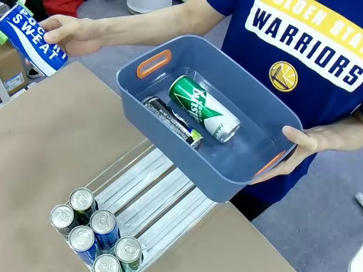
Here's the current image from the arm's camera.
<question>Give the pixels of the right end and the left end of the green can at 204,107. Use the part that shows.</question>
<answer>233,134 and 174,81</answer>
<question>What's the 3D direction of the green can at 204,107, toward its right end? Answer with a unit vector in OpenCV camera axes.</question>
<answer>[0.68, 0.67, -0.32]</answer>
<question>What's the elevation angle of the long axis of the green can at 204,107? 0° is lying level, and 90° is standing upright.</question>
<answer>2 degrees</answer>
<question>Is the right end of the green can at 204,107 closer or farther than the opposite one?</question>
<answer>Closer</answer>
